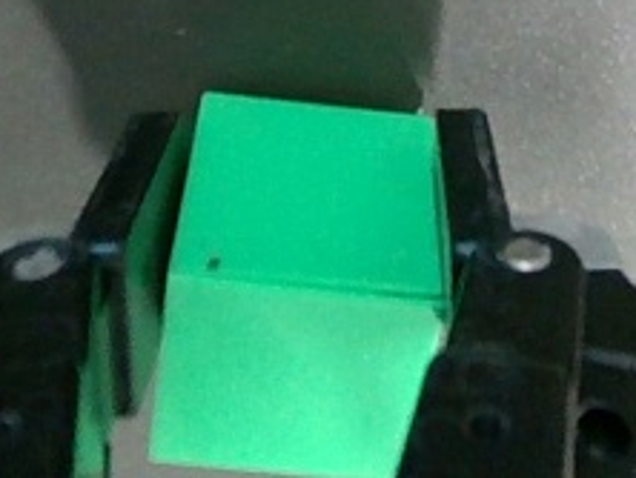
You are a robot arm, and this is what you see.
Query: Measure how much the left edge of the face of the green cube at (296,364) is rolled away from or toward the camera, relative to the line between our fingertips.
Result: 1° away from the camera
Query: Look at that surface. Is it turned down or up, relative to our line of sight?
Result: Down
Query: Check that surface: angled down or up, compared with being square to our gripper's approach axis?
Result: Down
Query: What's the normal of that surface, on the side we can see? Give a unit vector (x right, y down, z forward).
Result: [-0.06, 0.64, -0.76]
